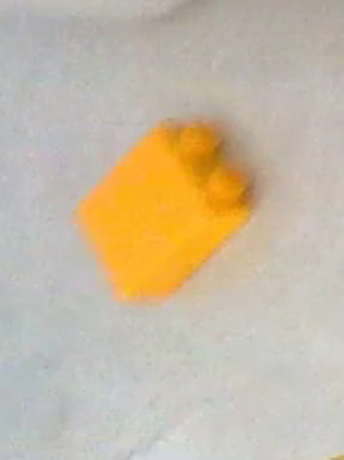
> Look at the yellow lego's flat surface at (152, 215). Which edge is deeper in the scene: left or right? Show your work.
Normal (right, down, forward): [-0.74, -0.02, -0.67]
Result: left
